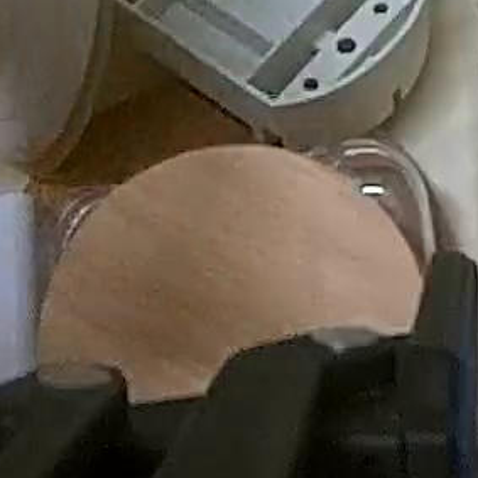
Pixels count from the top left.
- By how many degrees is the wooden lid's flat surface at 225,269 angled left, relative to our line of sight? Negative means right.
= 18
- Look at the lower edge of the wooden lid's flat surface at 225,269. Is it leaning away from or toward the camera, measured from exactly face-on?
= Toward.
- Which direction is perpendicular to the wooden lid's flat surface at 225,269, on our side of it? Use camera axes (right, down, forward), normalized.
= (-0.29, -0.26, -0.92)
